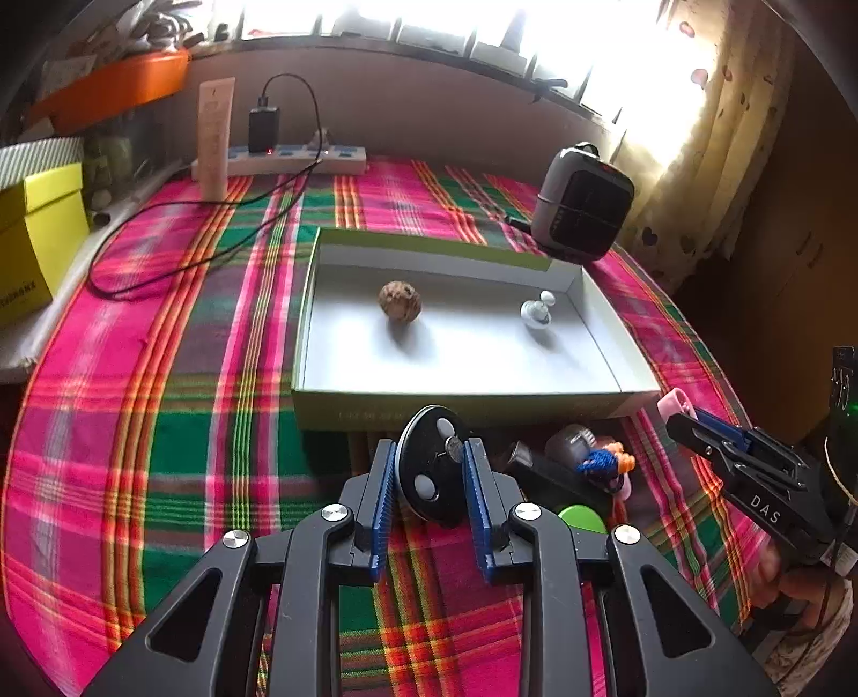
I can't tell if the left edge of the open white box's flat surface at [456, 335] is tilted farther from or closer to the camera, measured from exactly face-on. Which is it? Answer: closer
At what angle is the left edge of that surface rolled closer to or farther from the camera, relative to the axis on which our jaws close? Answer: closer by 13 degrees
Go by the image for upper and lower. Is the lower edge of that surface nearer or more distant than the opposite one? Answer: nearer
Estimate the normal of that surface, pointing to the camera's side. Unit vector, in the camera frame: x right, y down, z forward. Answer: x=0.24, y=-0.64, z=-0.73
